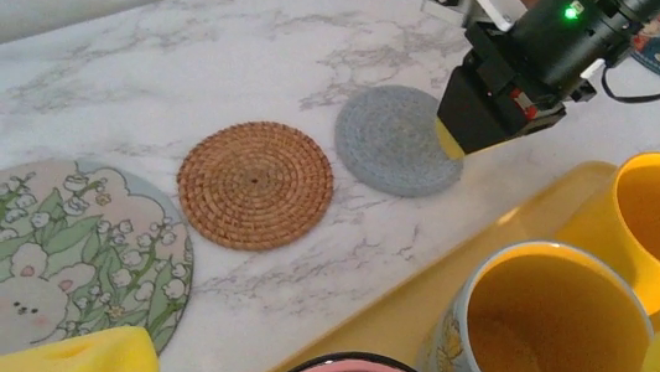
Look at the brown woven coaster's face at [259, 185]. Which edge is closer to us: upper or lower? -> the lower edge
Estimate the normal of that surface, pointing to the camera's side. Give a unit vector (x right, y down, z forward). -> (0.04, -0.54, -0.84)
